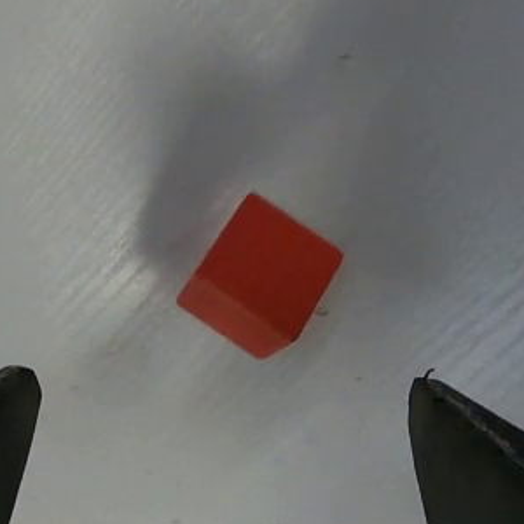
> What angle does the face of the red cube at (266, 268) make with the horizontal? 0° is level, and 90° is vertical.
39°
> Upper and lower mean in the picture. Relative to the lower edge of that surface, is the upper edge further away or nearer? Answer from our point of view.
Further away
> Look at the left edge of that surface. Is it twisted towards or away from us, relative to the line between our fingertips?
Towards us
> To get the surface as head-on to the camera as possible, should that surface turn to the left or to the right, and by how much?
Turn it 15° to the left
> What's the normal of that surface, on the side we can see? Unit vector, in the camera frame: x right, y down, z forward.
[0.24, -0.25, -0.94]
